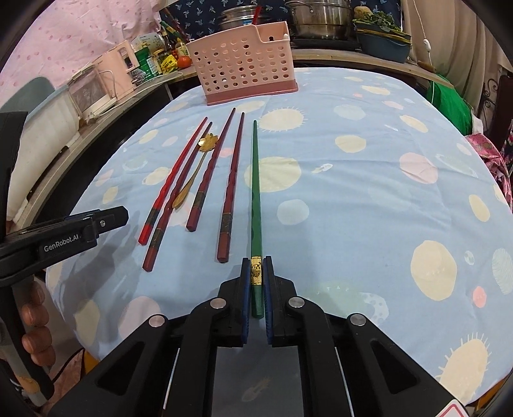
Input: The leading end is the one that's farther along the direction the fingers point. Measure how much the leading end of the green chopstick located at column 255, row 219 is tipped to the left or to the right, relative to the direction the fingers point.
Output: 1° left
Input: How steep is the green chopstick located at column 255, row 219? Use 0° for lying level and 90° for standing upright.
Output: 3°
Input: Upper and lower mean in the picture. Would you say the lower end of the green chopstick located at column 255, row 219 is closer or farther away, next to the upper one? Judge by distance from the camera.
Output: closer
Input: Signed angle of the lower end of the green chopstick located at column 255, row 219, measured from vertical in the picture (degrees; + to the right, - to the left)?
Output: 1
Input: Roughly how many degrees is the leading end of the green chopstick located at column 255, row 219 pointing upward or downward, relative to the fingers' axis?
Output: 35° up
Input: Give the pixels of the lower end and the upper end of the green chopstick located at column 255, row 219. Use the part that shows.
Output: column 257, row 319 and column 254, row 120
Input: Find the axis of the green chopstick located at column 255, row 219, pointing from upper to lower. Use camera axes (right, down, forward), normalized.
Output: (0.01, 0.74, -0.68)
